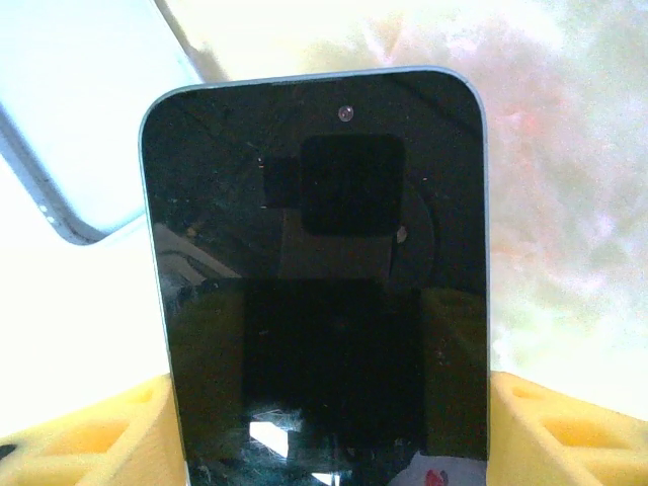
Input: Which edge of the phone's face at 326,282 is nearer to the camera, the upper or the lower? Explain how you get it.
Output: Normal (right, down, forward): x=-0.01, y=0.11, z=-0.99
Result: the upper edge
